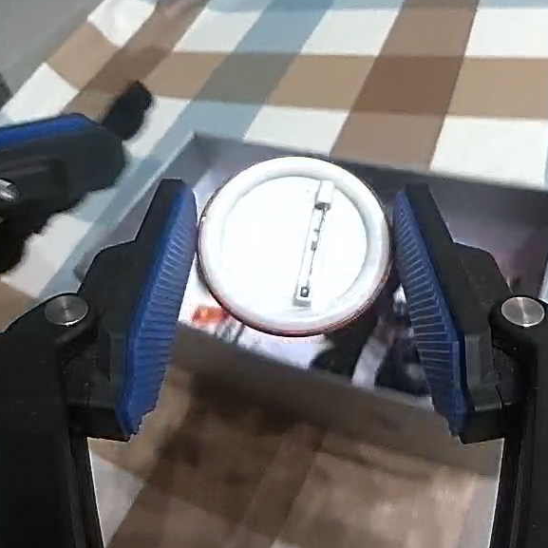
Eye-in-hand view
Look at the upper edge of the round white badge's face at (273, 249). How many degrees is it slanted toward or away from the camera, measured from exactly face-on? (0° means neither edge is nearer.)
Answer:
24° away from the camera
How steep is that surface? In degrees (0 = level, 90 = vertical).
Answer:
20°
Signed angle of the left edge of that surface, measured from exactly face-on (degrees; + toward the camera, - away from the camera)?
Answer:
-2
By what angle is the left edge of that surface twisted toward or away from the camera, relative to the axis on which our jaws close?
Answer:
0°
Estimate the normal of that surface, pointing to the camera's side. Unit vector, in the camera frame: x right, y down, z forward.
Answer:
x=-0.03, y=-0.37, z=-0.93
